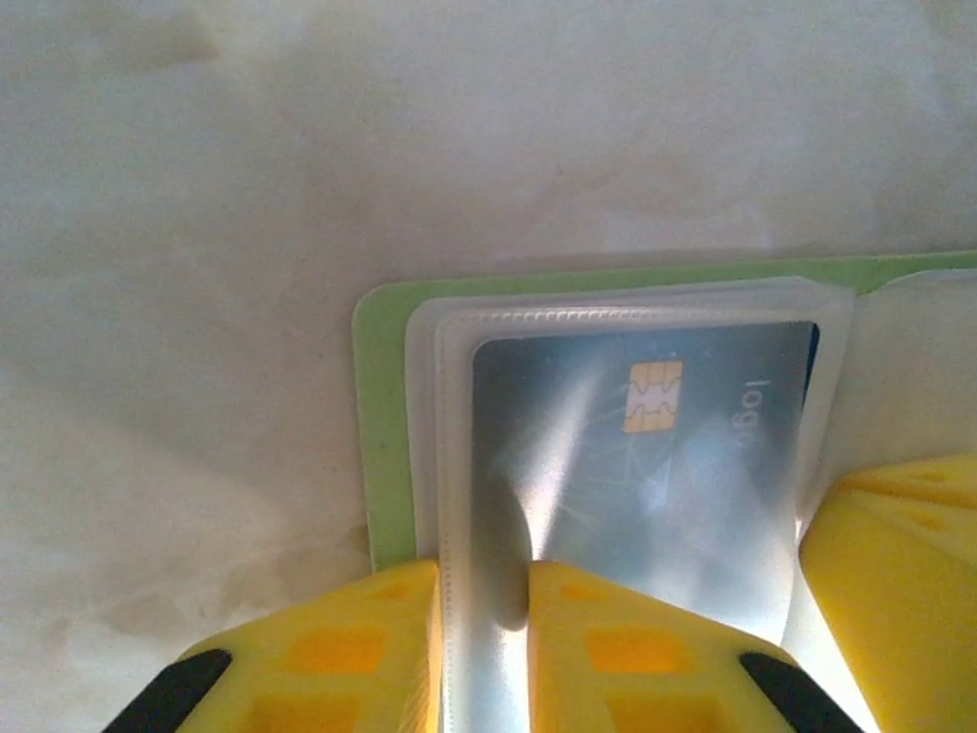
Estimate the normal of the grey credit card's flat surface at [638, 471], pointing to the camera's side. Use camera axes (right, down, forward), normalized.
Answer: [0.27, 0.33, -0.90]
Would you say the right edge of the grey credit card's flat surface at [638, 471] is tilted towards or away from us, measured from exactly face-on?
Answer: Away from us
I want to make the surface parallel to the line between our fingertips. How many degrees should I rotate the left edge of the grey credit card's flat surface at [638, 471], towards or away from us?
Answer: Turn it away from us by 15°
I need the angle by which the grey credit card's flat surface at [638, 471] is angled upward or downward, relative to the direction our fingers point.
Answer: Upward by 5°
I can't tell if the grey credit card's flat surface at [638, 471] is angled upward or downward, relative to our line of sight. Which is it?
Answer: Downward
